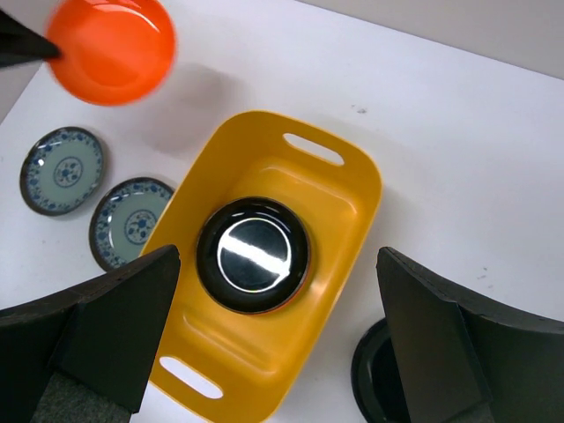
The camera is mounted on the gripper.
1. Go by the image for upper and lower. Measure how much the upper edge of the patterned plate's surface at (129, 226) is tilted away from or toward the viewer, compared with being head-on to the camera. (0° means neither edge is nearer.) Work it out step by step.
Normal (right, down, forward): (-0.15, -0.22, -0.96)
Result: away from the viewer by 12°
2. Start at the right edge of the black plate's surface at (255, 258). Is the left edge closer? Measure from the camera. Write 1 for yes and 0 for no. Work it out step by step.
Normal (right, down, forward): (-0.16, -0.24, -0.96)
Result: 0
